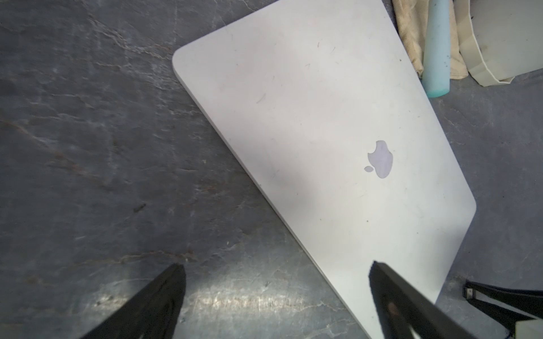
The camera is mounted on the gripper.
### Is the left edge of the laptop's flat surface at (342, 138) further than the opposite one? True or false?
false

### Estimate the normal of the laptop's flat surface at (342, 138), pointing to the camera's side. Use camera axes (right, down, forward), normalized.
x=0.39, y=-0.06, z=-0.92

